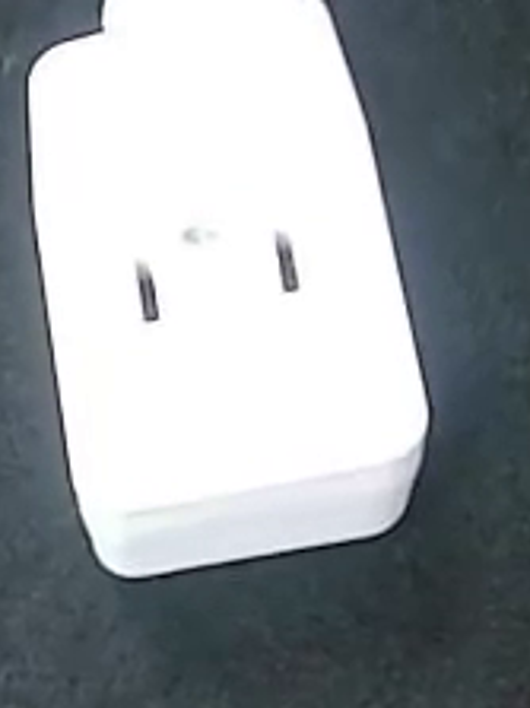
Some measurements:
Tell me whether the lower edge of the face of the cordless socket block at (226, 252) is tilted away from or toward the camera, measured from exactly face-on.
toward
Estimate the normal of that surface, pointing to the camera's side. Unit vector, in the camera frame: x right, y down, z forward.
x=0.02, y=-0.46, z=-0.89
